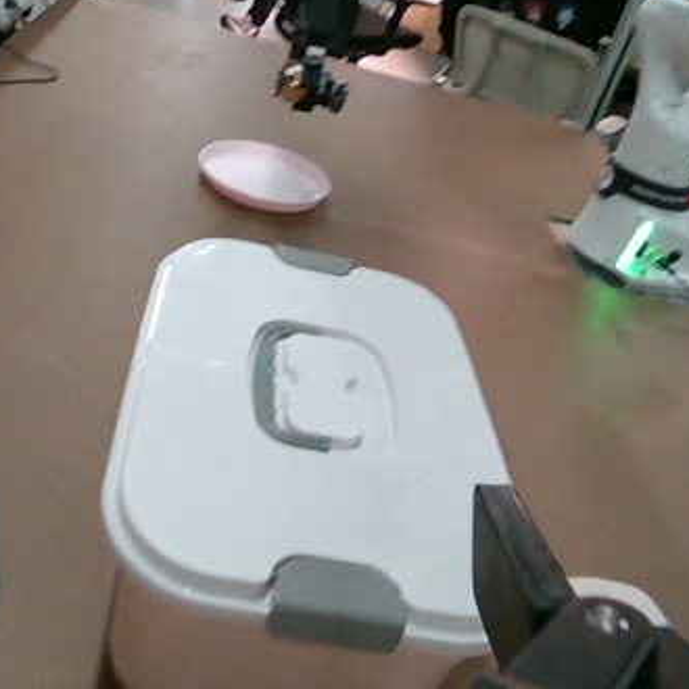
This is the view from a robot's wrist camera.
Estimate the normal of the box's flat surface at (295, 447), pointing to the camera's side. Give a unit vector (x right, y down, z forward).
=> (0.28, -0.77, -0.58)
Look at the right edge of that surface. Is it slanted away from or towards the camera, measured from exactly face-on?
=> away
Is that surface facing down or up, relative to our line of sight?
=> up
